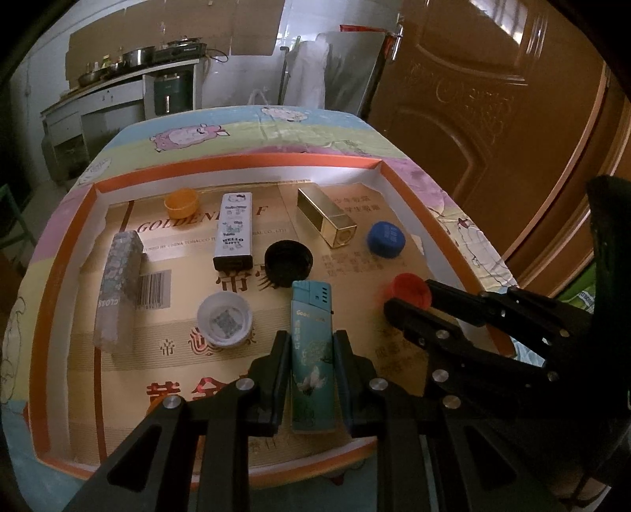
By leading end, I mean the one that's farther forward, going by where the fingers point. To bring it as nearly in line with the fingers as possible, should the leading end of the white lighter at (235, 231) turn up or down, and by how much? Turn it down by 36°
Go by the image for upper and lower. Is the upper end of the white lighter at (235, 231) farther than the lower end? Yes
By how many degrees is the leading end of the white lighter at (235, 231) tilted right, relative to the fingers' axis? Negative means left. -12
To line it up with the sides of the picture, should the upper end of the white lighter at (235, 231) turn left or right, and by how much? Turn it left by 5°
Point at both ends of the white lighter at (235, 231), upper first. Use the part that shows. (239, 190) and (232, 272)
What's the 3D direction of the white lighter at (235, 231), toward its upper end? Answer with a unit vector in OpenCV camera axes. (-0.18, -0.72, 0.67)
